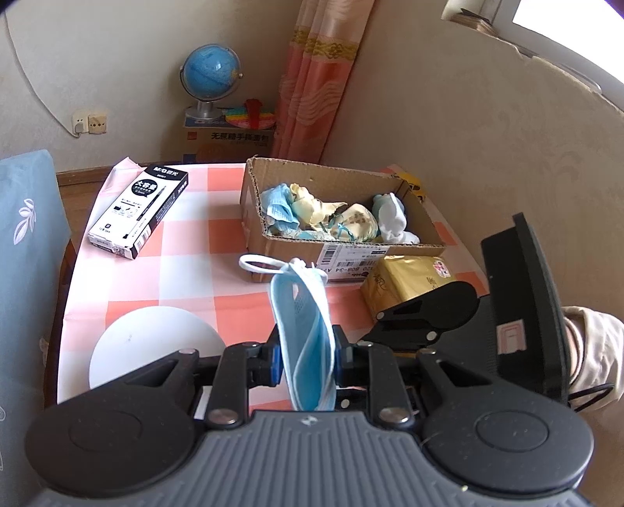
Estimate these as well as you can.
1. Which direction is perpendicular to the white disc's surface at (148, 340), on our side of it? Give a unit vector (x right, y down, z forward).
x=0.28, y=-0.66, z=-0.70
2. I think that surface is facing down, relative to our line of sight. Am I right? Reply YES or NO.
NO
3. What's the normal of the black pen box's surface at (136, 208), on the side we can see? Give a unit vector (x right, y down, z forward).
x=0.30, y=-0.65, z=-0.70
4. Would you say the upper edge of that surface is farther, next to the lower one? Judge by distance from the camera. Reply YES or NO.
YES
